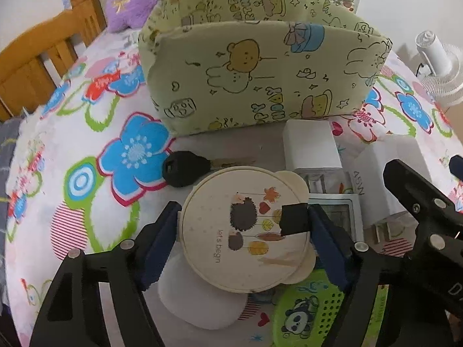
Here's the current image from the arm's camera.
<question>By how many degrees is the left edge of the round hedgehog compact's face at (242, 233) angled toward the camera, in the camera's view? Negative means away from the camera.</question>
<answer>4</answer>
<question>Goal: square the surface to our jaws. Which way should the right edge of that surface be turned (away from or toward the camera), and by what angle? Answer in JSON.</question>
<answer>{"turn": "toward", "degrees": 3}</answer>
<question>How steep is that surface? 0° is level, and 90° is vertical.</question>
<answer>5°</answer>
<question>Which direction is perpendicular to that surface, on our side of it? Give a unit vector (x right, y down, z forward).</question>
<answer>[0.03, -0.38, -0.93]</answer>
